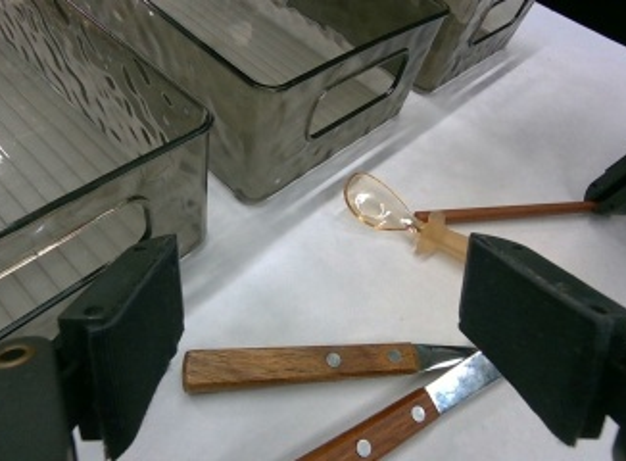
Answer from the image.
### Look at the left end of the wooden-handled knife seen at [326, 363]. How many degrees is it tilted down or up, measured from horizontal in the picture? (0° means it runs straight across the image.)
4 degrees down

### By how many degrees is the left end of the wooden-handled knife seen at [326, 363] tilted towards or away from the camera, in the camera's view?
16 degrees towards the camera

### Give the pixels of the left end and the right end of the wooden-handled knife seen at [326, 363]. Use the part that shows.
[183, 372] and [475, 353]

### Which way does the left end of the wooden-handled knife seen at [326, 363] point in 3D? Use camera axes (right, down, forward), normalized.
x=-0.97, y=0.00, z=-0.23

